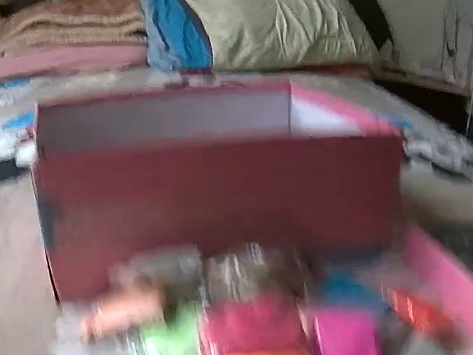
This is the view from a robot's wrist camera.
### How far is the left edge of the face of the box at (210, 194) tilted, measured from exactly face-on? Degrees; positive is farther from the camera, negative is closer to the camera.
-19

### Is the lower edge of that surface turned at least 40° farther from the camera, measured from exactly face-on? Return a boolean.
false

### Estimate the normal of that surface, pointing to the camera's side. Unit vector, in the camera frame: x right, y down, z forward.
(0.35, 0.32, -0.88)

